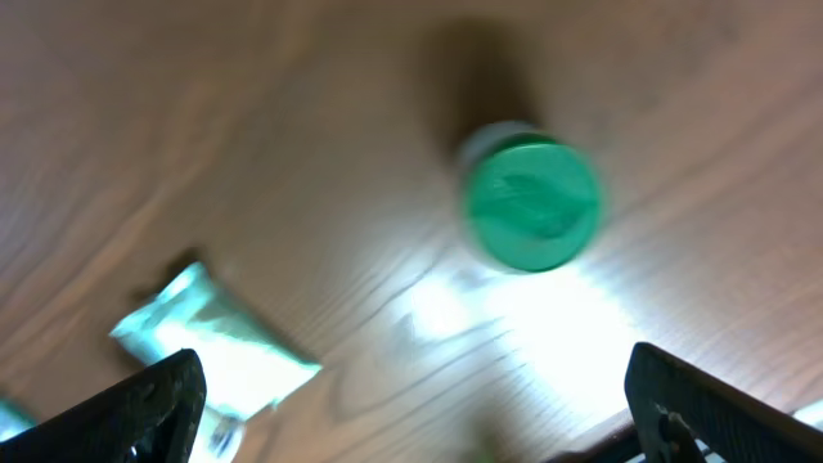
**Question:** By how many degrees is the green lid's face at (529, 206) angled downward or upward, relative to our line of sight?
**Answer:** Down by 9 degrees.

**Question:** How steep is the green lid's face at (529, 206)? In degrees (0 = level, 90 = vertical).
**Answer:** 9 degrees.

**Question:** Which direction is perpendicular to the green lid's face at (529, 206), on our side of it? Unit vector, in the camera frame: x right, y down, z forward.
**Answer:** x=-0.04, y=0.22, z=-0.98

